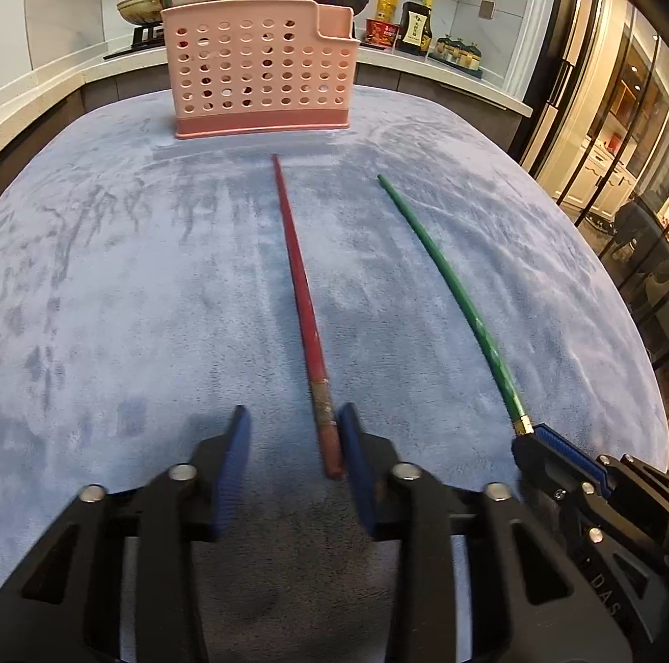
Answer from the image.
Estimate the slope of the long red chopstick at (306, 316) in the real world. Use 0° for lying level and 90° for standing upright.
0°
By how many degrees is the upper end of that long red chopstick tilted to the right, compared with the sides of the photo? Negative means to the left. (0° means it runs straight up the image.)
-11
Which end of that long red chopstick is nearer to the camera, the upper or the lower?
lower
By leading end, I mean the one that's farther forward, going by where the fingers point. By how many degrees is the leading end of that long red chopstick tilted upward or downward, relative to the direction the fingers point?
up by 43°
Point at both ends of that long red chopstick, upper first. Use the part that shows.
(274, 154) and (335, 478)
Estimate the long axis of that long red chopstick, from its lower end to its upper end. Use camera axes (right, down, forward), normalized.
x=-0.20, y=-0.85, z=0.49
